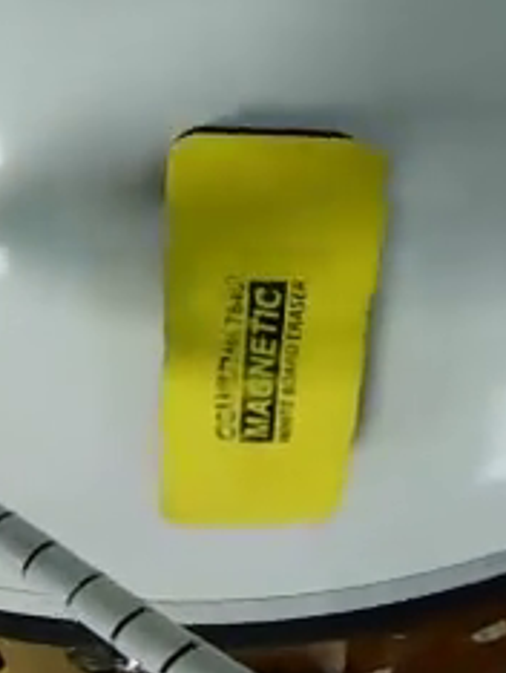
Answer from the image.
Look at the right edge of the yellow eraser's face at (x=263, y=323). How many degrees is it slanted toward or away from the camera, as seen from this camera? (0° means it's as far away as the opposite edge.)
away from the camera by 5°
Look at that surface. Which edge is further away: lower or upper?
the lower edge
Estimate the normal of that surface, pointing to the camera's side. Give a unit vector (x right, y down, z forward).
[0.06, 0.40, -0.92]
